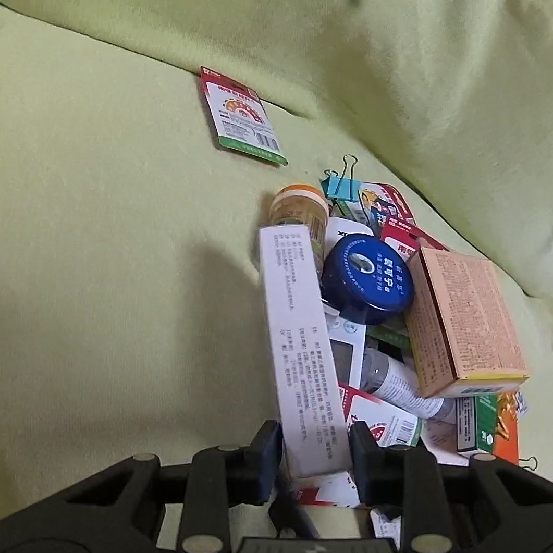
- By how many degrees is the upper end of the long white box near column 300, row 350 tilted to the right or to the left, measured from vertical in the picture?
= 9° to the left
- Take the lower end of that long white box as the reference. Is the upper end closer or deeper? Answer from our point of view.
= deeper
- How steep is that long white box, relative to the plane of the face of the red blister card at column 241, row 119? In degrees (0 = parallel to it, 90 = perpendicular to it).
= 2°
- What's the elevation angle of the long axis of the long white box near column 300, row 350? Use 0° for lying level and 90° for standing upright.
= 3°
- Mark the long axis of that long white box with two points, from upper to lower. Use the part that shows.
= column 280, row 224 and column 321, row 476
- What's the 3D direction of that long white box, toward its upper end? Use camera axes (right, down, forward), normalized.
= (-0.11, -0.81, 0.57)
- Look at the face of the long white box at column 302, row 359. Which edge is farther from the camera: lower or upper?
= the upper edge
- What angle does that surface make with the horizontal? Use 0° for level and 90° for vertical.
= 36°
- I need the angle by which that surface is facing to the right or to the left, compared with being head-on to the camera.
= 4° to the right
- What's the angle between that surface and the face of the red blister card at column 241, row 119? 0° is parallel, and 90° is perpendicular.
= 40°
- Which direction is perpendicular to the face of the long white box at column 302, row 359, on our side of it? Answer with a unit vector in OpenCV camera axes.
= (0.00, -0.58, -0.82)
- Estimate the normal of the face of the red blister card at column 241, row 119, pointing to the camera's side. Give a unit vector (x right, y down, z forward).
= (0.65, -0.47, -0.60)
